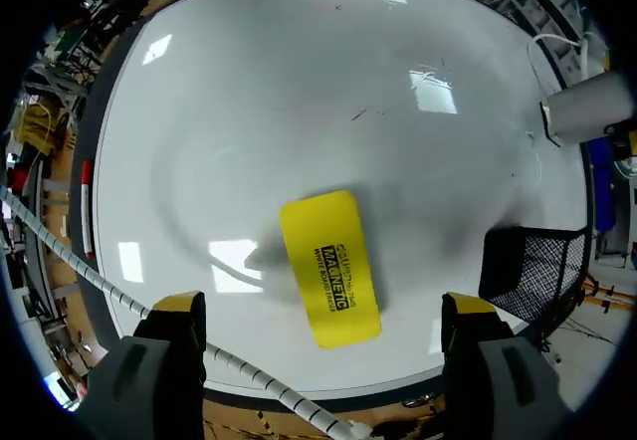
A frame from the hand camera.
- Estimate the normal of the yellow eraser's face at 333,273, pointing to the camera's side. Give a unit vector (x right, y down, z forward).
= x=-0.05, y=0.04, z=-1.00
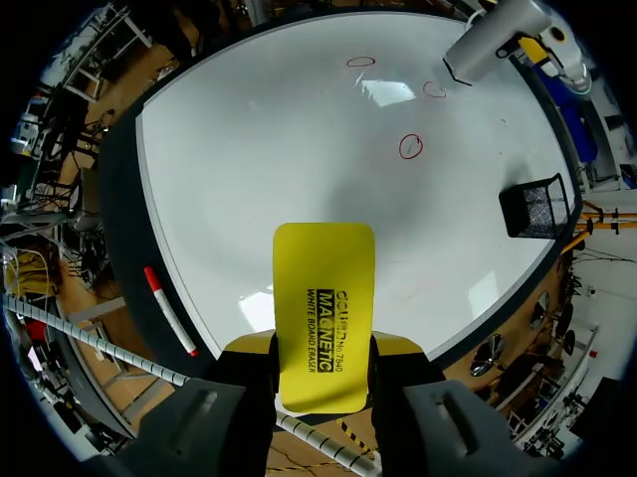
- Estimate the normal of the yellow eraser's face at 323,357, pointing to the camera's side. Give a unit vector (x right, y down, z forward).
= x=0.05, y=-0.01, z=-1.00
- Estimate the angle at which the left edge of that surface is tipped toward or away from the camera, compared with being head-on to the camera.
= 5 degrees toward the camera.
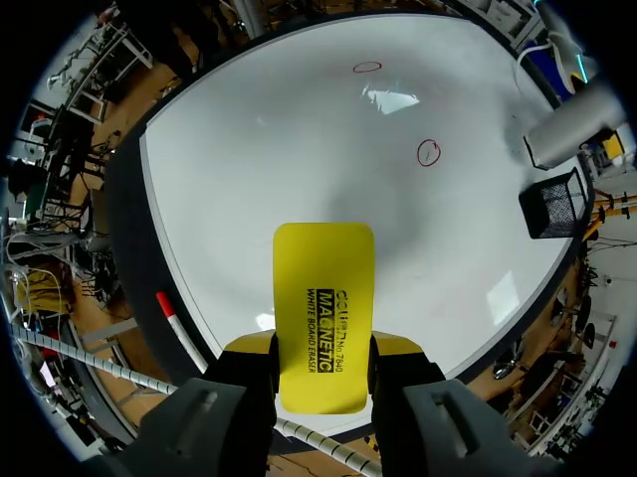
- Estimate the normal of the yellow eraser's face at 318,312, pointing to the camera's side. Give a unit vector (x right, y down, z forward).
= x=0.01, y=-0.14, z=-0.99
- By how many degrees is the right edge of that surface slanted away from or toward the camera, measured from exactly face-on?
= 1 degree away from the camera.
